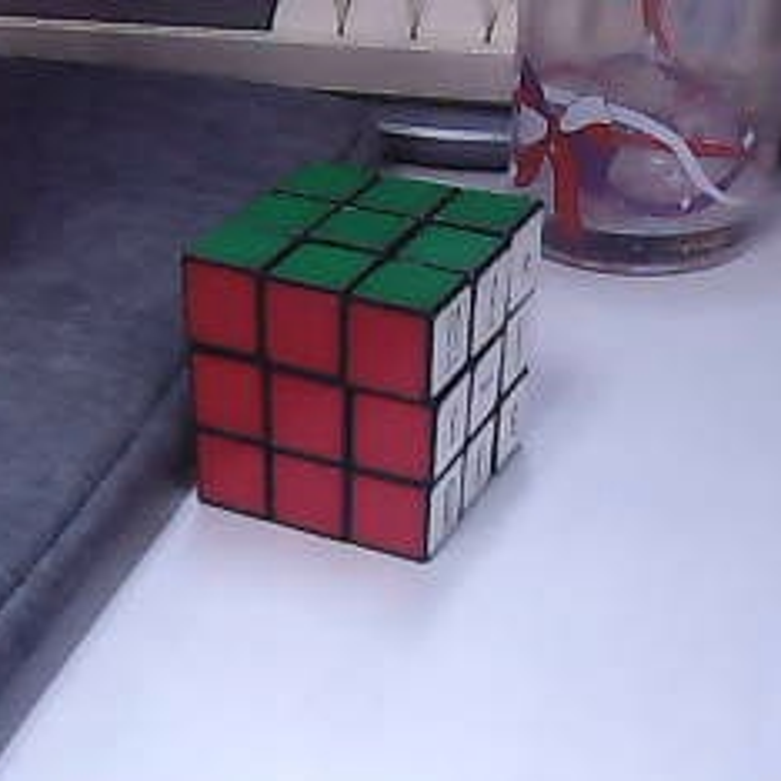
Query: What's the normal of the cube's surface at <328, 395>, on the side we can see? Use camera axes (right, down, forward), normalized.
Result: [-0.41, 0.42, -0.81]
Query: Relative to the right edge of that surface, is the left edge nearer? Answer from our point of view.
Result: No.
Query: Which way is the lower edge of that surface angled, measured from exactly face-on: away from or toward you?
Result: Away.
